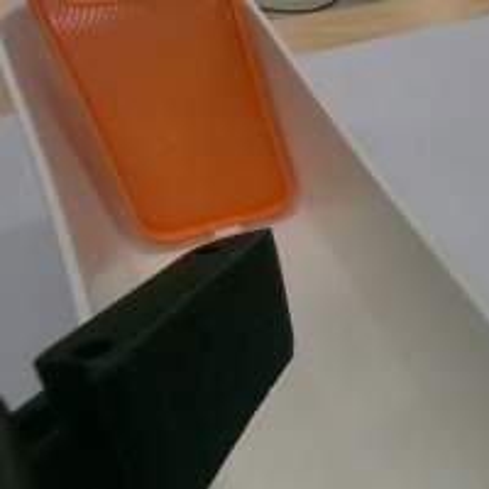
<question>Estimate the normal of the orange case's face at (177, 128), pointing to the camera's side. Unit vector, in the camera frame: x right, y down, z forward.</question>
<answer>(0.10, 0.28, -0.95)</answer>
